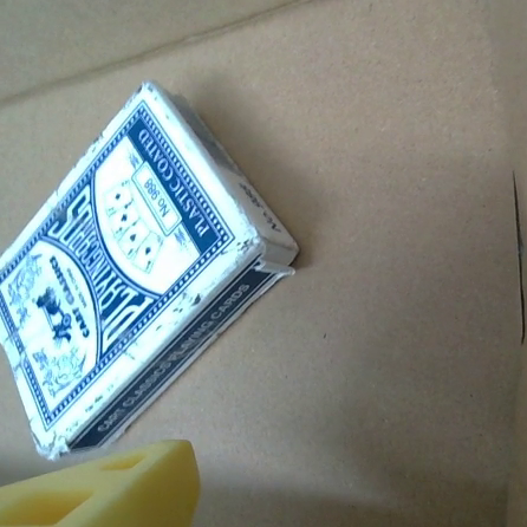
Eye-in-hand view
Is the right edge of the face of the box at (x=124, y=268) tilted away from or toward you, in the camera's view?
toward

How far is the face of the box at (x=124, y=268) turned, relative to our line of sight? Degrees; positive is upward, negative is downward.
11

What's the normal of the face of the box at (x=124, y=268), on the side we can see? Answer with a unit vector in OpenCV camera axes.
(-0.56, -0.14, -0.82)

